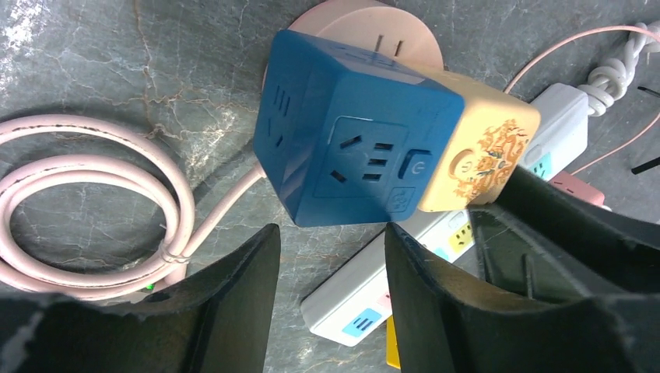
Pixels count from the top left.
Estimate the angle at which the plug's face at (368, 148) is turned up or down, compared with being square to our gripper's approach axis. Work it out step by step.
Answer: Normal (right, down, forward): x=0.41, y=0.52, z=-0.75
Fingers: x=0.00, y=-0.77, z=0.64
Result: 16 degrees up
